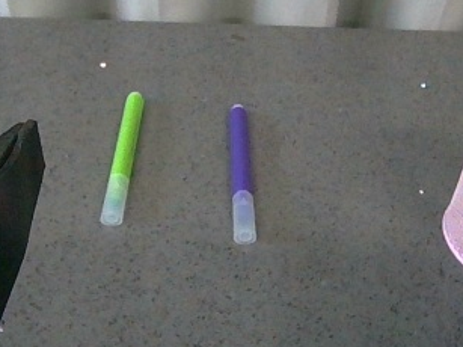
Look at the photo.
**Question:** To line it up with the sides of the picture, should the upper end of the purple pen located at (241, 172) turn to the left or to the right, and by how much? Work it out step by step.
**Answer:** Ends: upper (237, 104); lower (245, 243)
Result: turn it 4 degrees right

